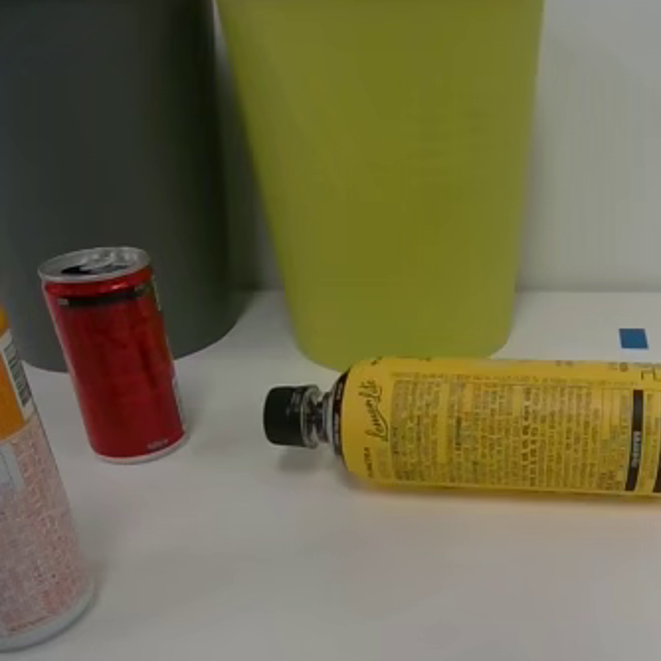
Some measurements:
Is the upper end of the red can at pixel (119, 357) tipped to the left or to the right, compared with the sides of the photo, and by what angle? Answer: 17° to the left
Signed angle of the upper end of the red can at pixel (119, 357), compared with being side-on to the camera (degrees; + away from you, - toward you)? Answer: -20
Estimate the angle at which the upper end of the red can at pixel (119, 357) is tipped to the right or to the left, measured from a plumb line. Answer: 2° to the left
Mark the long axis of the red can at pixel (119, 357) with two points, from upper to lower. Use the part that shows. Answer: (87, 250) and (149, 459)
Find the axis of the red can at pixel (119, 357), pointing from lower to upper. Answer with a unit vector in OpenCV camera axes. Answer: [-0.13, -0.93, -0.35]
